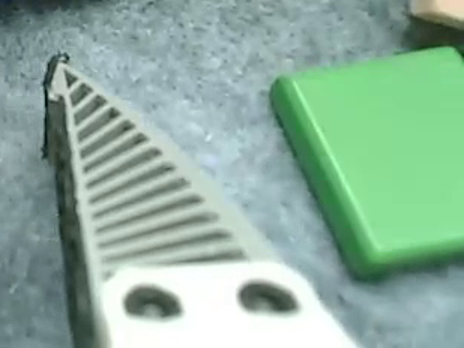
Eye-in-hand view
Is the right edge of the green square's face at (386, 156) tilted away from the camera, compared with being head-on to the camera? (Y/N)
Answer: Y
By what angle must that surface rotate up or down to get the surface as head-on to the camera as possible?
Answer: Turn it 1 degree up.
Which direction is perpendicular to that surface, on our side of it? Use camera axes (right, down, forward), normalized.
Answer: x=0.23, y=0.06, z=-0.97
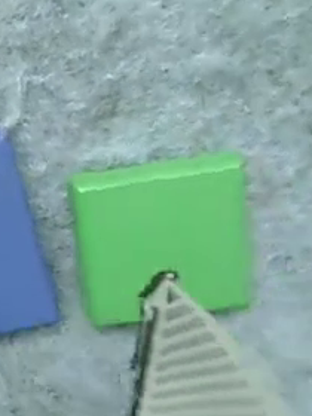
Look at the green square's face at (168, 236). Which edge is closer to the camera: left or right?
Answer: Left.
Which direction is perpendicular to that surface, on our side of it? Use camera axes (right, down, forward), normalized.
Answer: x=0.27, y=0.35, z=-0.90
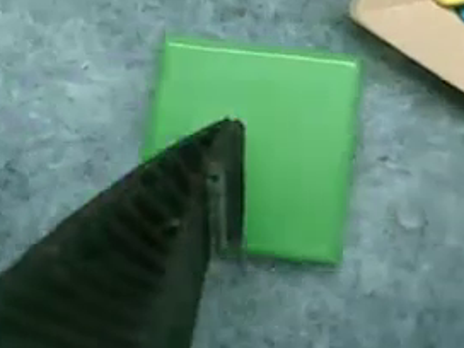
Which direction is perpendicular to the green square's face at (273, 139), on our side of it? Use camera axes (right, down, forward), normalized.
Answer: x=-0.23, y=0.36, z=-0.90
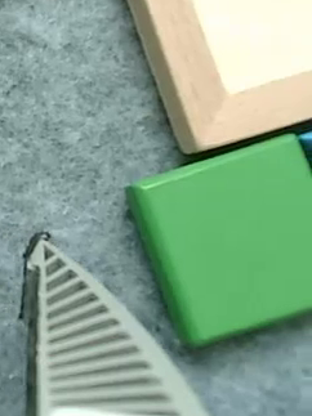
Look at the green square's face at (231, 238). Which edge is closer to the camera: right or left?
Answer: Left.
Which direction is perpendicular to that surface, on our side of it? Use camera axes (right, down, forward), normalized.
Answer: x=0.28, y=-0.04, z=-0.96
